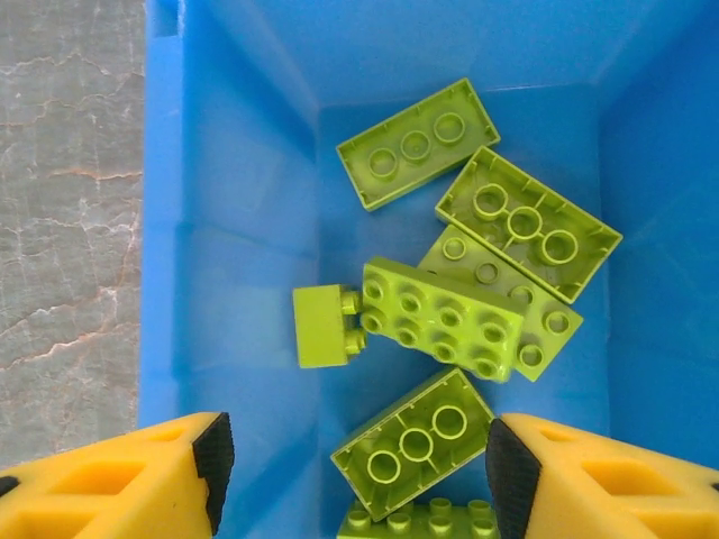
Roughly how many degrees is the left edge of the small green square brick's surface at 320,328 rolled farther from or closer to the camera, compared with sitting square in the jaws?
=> farther by 6°
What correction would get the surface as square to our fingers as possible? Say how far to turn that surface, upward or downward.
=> turn it down by 29°
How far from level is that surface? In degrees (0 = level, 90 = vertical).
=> 6°
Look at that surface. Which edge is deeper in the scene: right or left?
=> left
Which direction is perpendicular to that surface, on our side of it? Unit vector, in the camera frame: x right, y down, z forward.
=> (-0.11, -0.05, -0.99)
